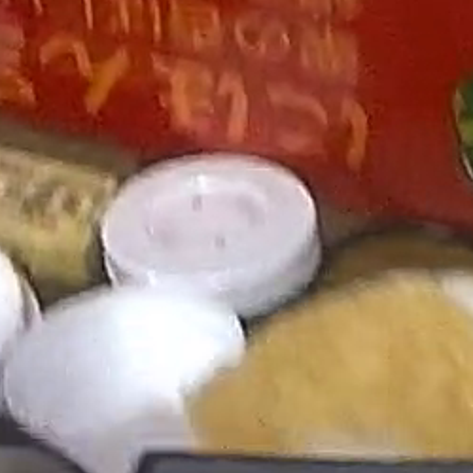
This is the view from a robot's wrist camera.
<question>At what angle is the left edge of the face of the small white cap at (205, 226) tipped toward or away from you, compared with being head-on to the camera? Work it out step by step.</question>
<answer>Normal (right, down, forward): x=-0.10, y=-0.74, z=-0.66
Result: Away by 10°</answer>
